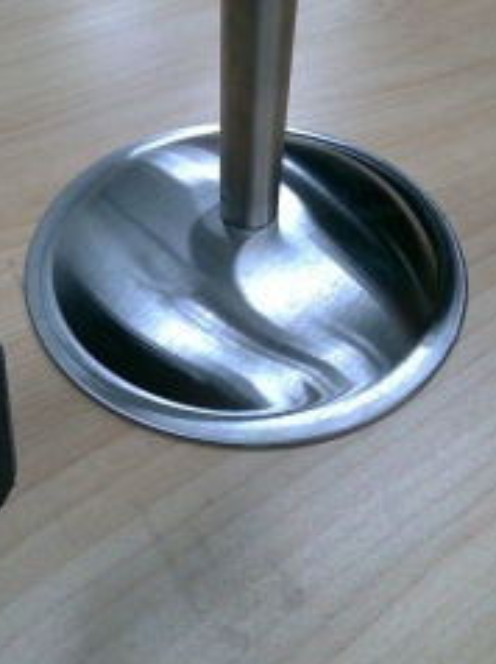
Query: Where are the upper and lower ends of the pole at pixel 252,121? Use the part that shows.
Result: 261,0 and 243,229
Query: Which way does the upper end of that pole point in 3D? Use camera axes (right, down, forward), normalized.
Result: (0.06, -0.60, -0.80)
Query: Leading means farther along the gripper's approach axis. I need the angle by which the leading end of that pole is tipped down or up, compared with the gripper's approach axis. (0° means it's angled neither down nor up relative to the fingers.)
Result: Down by 54 degrees
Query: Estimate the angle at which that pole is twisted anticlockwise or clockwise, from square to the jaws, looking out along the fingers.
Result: Clockwise by 1 degree
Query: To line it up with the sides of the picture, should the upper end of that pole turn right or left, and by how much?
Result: Turn it left by 4 degrees
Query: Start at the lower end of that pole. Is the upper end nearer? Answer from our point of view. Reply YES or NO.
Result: YES
